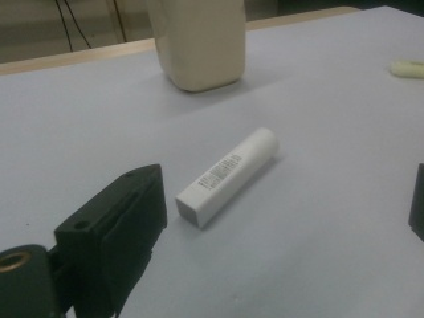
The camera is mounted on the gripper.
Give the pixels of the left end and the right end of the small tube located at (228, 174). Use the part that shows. (183, 217) and (272, 133)
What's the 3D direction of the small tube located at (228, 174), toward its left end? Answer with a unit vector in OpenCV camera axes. [-0.66, 0.56, -0.50]
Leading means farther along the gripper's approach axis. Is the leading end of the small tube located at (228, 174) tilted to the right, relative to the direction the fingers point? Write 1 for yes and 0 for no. 1
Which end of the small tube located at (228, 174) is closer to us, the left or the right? left
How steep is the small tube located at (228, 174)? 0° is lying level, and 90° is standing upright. 2 degrees
